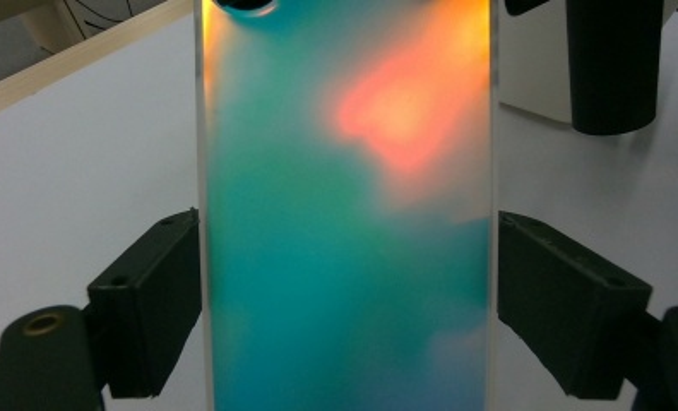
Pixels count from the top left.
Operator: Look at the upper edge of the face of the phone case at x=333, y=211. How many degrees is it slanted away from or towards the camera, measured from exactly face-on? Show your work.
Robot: Normal (right, down, forward): x=0.09, y=-0.02, z=-1.00
Result: 0 deg.
